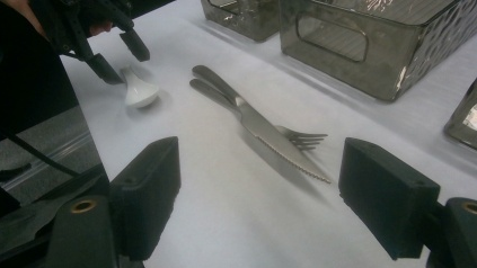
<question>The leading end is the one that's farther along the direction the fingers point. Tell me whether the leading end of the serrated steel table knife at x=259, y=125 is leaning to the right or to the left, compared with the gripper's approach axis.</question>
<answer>Left</answer>
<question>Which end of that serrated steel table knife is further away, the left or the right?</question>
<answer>The left end</answer>
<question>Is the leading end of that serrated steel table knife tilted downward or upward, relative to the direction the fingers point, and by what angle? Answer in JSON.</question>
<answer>{"direction": "up", "degrees": 19}</answer>
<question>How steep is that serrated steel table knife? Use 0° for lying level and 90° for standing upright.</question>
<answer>6°</answer>
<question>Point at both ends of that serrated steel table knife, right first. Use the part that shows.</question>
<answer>x=327, y=185 and x=193, y=68</answer>
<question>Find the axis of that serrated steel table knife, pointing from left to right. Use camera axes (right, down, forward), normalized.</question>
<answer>[0.49, 0.51, -0.70]</answer>
